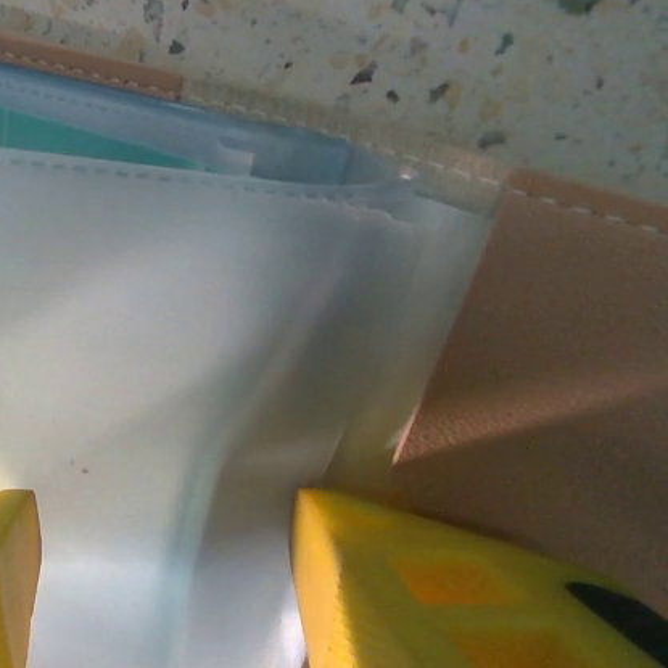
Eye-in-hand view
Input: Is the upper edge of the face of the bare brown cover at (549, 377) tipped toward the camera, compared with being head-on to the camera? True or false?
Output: true
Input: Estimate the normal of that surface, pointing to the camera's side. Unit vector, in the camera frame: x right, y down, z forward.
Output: x=-0.11, y=0.29, z=-0.95
